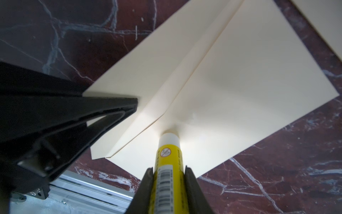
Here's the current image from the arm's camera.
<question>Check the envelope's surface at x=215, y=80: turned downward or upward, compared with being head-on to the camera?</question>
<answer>downward</answer>
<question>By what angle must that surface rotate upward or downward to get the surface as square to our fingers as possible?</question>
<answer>turn it 2° upward</answer>
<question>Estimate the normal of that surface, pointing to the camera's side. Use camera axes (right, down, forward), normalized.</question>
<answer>[-0.09, 0.48, -0.87]</answer>
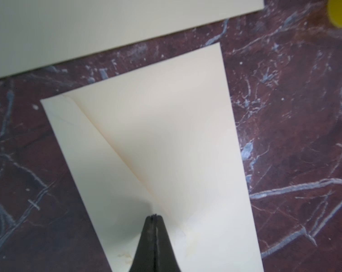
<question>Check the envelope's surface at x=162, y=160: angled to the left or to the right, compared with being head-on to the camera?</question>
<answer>to the right</answer>
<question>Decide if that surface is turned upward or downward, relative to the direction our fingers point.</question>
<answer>upward</answer>
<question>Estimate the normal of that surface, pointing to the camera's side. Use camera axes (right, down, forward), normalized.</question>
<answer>[0.21, 0.17, -0.96]</answer>
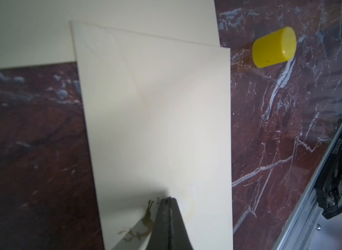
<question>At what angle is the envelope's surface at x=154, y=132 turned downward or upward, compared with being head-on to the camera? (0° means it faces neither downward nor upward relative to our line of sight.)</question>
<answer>8° downward</answer>
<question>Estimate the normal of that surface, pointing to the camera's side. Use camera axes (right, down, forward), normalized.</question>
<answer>[0.50, 0.08, -0.86]</answer>
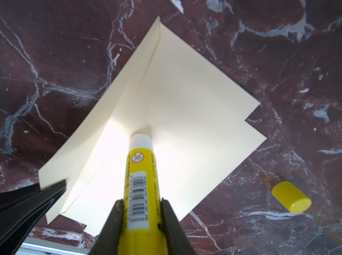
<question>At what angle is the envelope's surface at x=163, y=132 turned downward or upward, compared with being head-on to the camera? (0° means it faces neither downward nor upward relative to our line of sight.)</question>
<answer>29° downward</answer>
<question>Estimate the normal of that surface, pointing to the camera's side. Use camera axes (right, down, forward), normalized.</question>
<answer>[0.26, 0.45, -0.86]</answer>
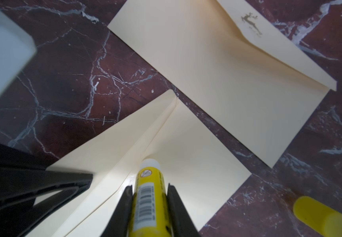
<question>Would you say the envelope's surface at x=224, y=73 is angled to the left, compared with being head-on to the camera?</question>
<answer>no</answer>
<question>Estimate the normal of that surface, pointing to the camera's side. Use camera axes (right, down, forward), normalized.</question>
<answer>[0.17, 0.03, -0.98]</answer>
